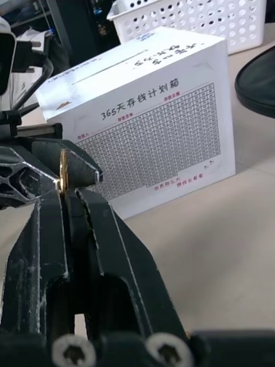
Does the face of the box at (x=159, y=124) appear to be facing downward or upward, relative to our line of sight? down
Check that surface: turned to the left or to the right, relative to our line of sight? right
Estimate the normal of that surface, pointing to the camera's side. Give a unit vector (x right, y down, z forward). x=0.30, y=0.44, z=-0.85
